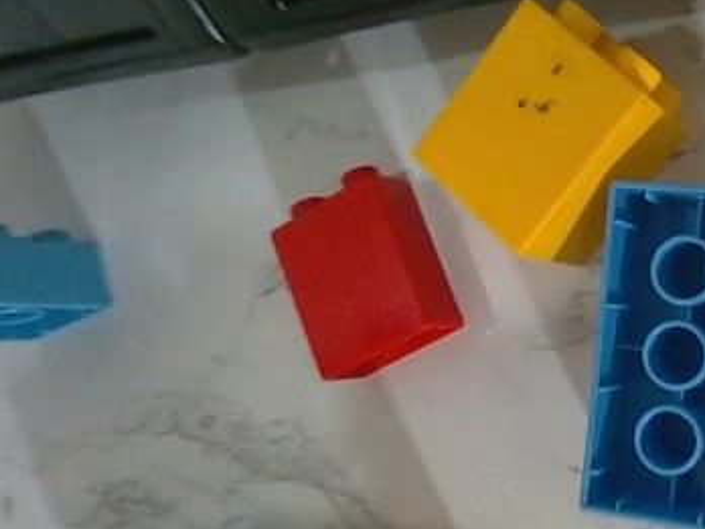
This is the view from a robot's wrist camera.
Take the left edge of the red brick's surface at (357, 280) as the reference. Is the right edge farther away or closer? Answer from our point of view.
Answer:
closer
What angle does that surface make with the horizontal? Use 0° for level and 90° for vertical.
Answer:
1°
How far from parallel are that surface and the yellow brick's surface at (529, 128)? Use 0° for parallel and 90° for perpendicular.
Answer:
1°
